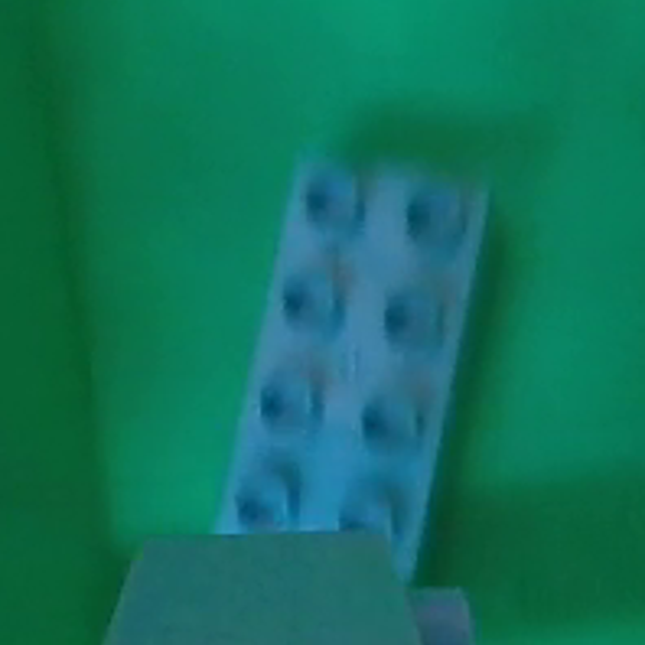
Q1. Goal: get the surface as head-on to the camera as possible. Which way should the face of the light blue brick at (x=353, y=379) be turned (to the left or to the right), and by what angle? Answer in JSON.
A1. {"turn": "right", "degrees": 6}

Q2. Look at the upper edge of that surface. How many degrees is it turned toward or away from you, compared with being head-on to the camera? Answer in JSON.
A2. {"direction": "away", "degrees": 8}

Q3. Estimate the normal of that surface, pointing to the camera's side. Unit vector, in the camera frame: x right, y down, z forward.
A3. x=-0.13, y=-0.18, z=-0.97

